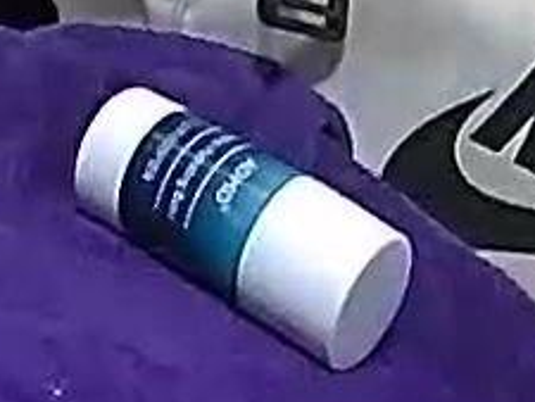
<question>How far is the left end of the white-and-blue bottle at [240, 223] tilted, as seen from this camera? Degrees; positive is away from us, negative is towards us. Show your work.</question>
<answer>Ends: left [84, 126]; right [391, 329]
Axis, right to left (right, down, forward): (-0.79, -0.48, 0.39)
Result: 24</answer>
